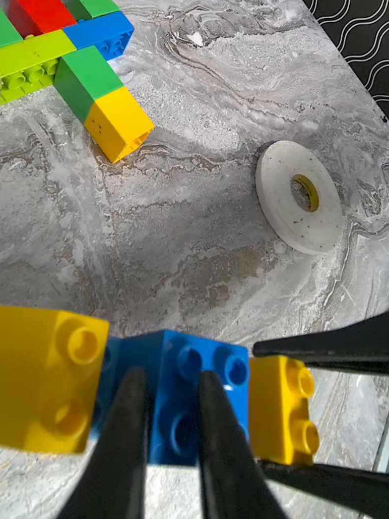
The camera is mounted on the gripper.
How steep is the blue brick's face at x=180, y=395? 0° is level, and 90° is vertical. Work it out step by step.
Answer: Normal (right, down, forward): [0.43, -0.31, -0.85]
Up: [0.52, -0.25, -0.82]
Result: 7°
